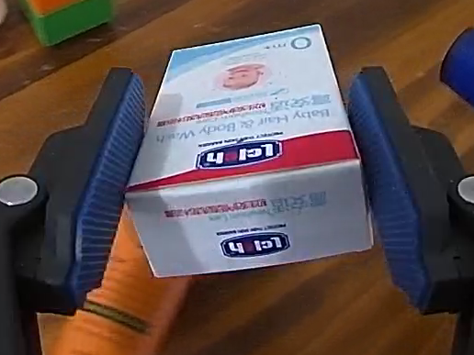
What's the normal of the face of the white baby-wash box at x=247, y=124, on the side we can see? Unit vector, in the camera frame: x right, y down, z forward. [-0.22, -0.73, -0.65]
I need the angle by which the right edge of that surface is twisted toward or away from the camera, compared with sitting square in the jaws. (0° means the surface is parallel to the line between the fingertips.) Toward the camera by 13°
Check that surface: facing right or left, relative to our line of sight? Left
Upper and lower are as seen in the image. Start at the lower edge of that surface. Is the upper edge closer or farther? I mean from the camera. Farther
